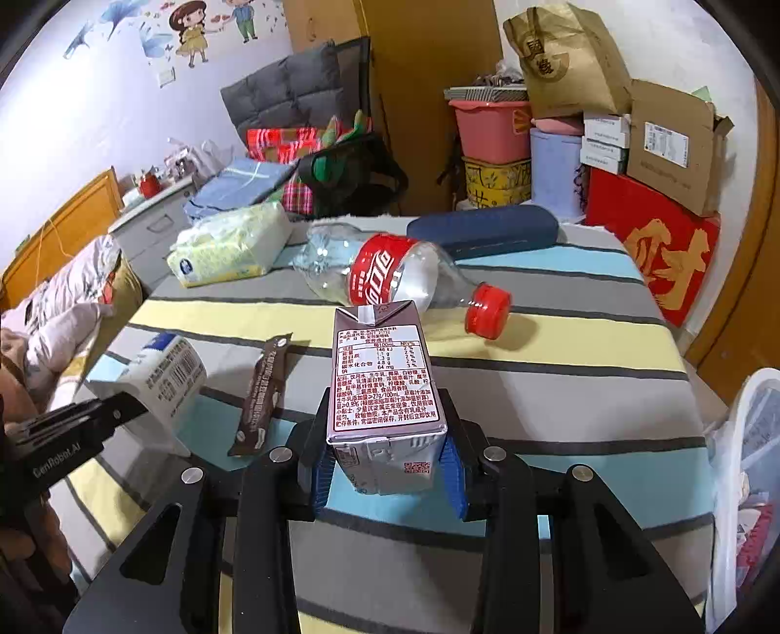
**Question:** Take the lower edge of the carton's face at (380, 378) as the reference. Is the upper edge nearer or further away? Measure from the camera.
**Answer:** Further away.

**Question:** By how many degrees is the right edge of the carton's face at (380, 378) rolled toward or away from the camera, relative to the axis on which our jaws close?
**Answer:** 4 deg toward the camera.

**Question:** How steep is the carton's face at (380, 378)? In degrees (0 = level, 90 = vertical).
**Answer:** 6 deg.

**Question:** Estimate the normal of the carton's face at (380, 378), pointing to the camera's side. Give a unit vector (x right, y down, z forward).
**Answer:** x=-0.06, y=-0.76, z=-0.65

